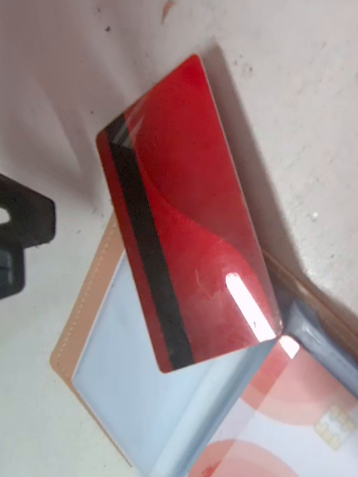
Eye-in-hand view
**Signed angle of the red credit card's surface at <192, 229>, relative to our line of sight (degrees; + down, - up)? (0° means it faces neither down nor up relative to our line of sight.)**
1

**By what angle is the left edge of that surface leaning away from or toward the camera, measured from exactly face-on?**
40 deg away

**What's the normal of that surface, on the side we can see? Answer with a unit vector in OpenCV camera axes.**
(-0.67, 0.03, -0.74)

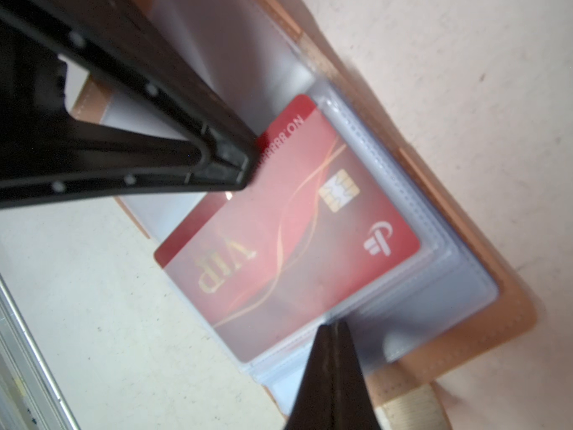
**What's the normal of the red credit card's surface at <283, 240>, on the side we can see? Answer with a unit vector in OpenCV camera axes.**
(-0.40, 0.33, -0.86)

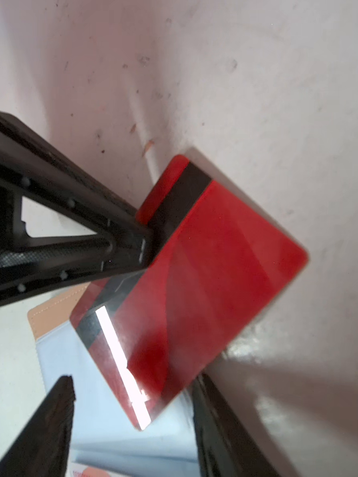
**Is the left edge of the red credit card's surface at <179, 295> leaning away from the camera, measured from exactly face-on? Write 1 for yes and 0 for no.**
1

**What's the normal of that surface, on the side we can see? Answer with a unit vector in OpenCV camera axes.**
(-0.47, 0.01, -0.88)

